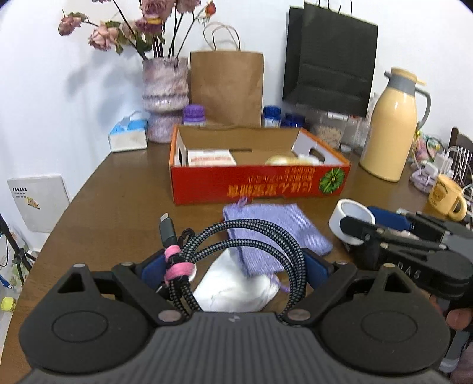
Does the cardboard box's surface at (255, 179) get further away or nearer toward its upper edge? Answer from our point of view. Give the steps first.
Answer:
Normal (right, down, forward): (0.21, 0.57, -0.79)
Result: nearer
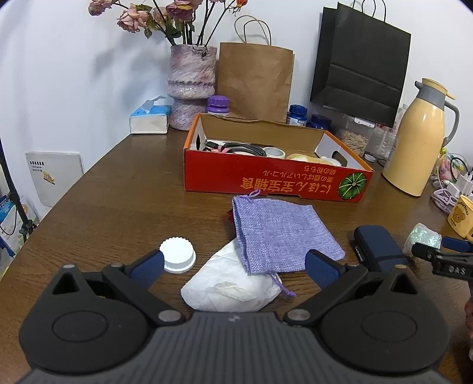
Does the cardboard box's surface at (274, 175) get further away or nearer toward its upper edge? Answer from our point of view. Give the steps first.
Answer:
Normal (right, down, forward): (0.07, 0.59, -0.80)
Result: nearer
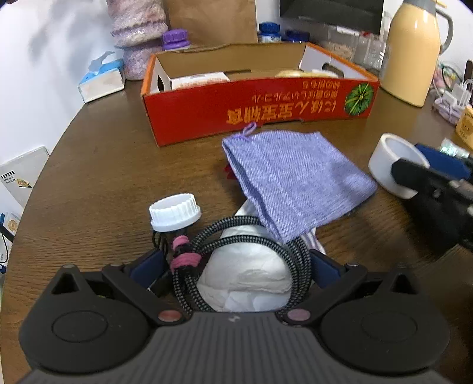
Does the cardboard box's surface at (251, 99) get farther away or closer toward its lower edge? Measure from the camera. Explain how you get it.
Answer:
Normal (right, down, forward): (0.27, 0.76, -0.60)
Result: farther away
